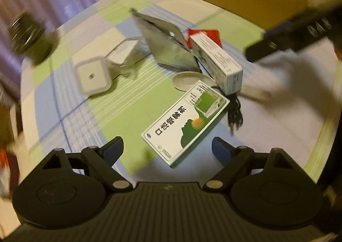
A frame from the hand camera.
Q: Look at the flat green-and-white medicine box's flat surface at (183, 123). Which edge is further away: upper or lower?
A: The upper edge
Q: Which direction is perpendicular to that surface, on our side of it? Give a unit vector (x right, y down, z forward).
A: x=-0.13, y=-0.37, z=-0.92
